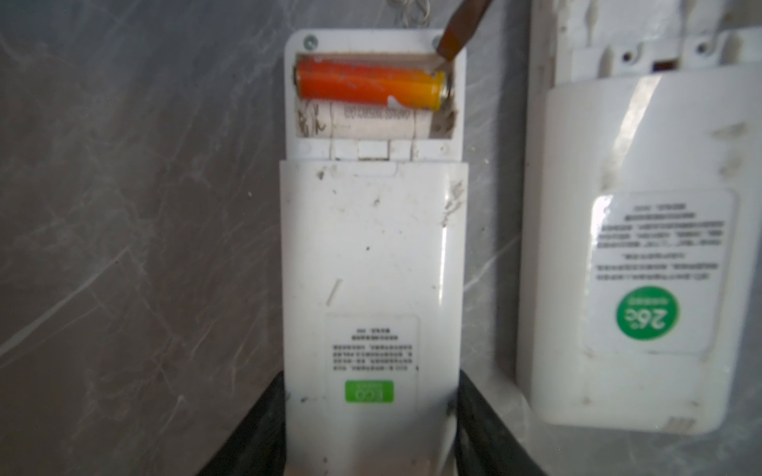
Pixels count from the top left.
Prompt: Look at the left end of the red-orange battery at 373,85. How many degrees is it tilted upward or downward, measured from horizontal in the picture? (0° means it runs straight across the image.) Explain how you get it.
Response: Ends: left 294,75; right 450,95
Result: 7° upward.

